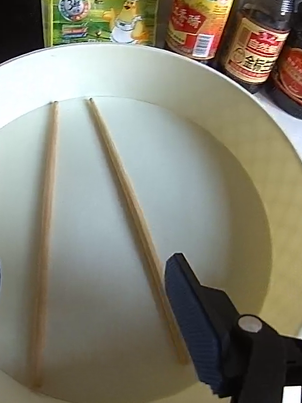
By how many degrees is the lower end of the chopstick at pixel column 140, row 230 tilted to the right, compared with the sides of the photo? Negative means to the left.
19
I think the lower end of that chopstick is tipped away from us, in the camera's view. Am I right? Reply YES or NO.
NO
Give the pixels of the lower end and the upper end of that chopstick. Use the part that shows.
column 183, row 364 and column 92, row 97
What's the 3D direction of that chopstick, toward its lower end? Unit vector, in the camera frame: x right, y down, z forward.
(0.33, 0.86, -0.39)
